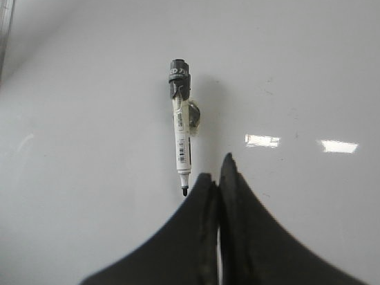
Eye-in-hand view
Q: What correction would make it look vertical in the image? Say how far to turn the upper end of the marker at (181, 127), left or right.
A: turn it 3 degrees right
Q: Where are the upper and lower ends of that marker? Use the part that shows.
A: (178, 59) and (185, 196)
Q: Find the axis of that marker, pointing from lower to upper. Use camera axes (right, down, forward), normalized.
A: x=-0.06, y=-1.00, z=-0.02
